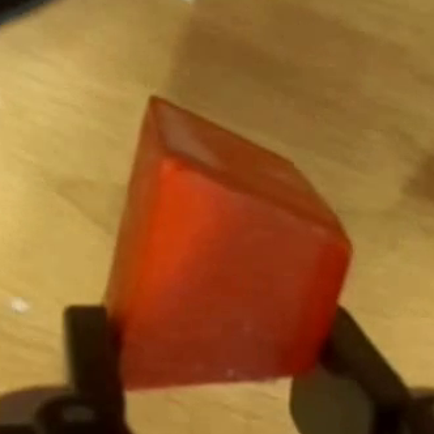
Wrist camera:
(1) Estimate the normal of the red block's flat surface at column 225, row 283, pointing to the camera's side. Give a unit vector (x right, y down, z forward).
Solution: [0.17, 0.32, -0.93]
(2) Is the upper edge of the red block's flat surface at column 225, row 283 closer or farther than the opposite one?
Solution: Closer.
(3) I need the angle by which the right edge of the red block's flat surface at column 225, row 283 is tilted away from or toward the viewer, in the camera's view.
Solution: Away from the viewer by 11 deg.
